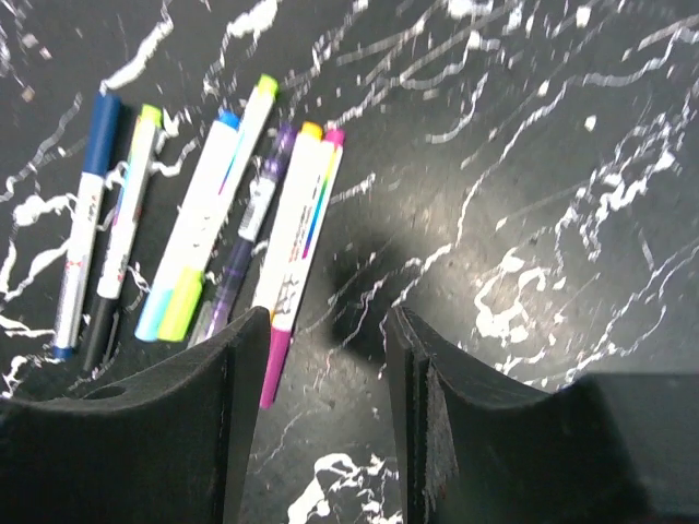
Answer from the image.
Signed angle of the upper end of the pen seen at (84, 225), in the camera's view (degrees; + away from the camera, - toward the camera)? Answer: -7
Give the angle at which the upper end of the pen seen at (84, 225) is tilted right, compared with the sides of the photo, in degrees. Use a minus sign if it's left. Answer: 10
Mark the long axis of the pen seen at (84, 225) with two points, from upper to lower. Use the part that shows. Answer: (108, 93) and (60, 358)
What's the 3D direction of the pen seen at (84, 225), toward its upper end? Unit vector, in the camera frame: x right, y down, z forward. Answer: [0.23, -0.97, -0.08]
